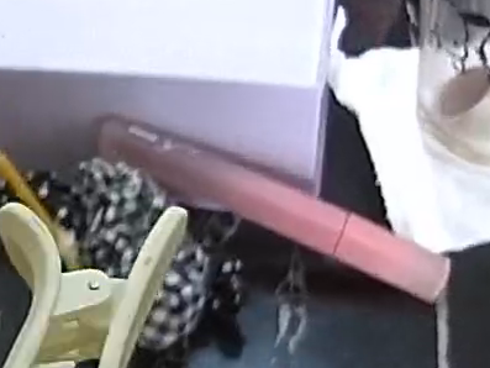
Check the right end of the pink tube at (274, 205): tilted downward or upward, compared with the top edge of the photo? Downward.
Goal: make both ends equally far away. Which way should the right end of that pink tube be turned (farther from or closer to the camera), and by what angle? Turn it 3 degrees farther from the camera.
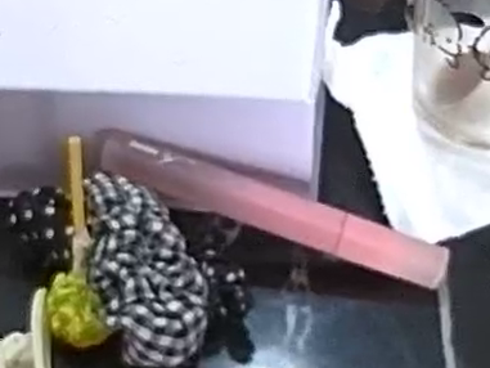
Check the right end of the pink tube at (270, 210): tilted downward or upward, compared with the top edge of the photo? Downward.
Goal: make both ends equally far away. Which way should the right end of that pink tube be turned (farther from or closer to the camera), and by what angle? Turn it 2 degrees farther from the camera.
